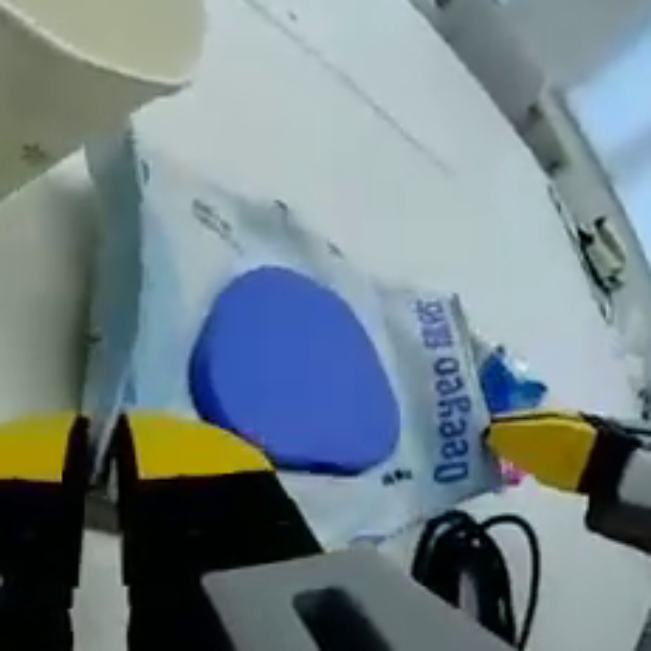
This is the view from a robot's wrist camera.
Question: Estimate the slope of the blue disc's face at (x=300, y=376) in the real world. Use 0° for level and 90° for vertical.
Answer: 3 deg

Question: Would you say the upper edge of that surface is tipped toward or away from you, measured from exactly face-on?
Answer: away from me

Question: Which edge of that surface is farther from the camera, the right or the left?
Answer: the right edge

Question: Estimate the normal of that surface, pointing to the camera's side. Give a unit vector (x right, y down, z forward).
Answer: [0.77, -0.36, -0.53]

